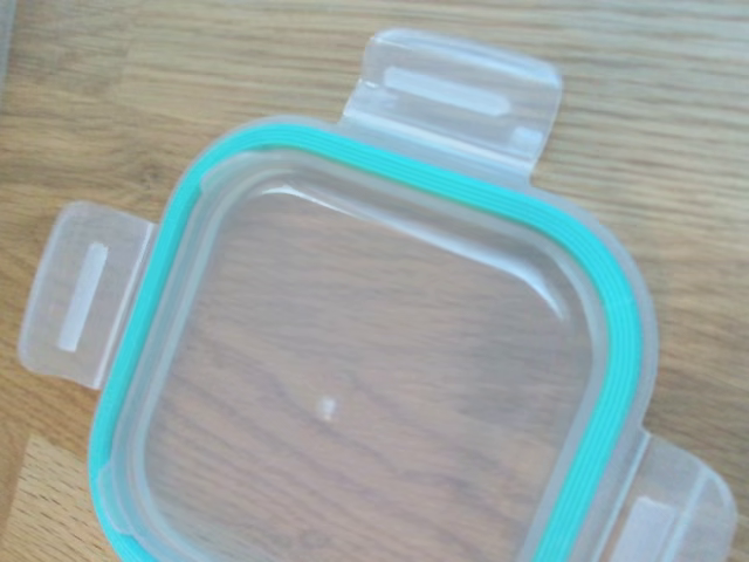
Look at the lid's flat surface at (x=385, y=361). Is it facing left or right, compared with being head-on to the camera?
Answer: Left.
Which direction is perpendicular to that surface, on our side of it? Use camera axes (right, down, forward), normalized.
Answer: x=-0.39, y=-0.04, z=-0.92
